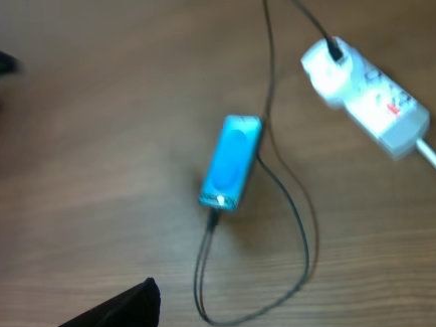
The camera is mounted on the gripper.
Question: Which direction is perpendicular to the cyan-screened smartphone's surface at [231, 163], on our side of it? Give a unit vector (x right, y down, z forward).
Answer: (-0.60, -0.35, -0.72)

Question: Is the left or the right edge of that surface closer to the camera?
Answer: right

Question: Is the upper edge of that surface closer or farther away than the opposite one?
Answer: farther away

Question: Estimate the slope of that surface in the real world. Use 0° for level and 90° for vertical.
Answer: 1 degree

